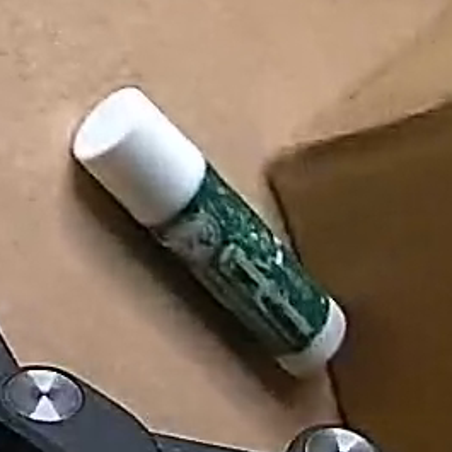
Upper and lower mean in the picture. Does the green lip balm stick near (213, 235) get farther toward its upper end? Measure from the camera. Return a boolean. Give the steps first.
Ends: upper (89, 112); lower (331, 359)
Axis, lower to upper (right, down, forward): (-0.60, -0.58, -0.55)
Result: False
